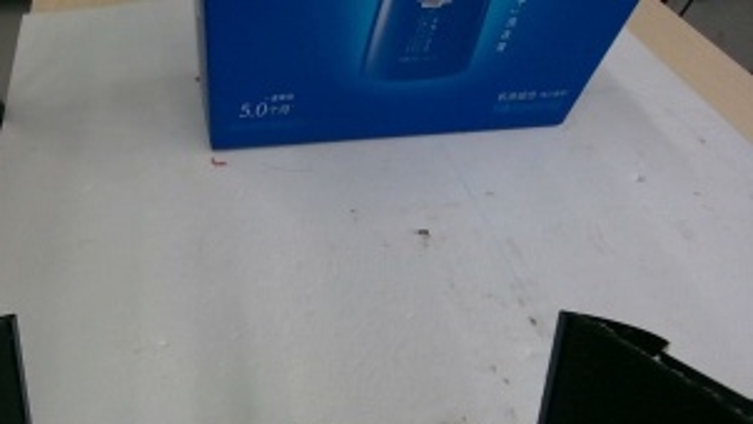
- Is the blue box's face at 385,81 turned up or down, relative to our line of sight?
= down
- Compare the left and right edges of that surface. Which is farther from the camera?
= right
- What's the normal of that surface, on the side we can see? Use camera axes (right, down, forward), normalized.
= (0.28, 0.72, -0.64)
